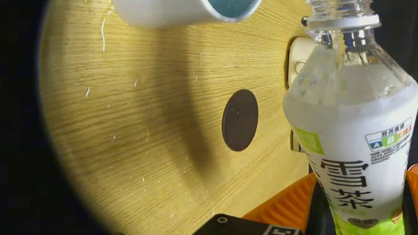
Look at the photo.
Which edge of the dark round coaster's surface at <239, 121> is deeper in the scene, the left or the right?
the right edge
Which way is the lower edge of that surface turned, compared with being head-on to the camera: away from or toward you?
away from me
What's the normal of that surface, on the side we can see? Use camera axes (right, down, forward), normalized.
x=0.74, y=0.13, z=-0.66
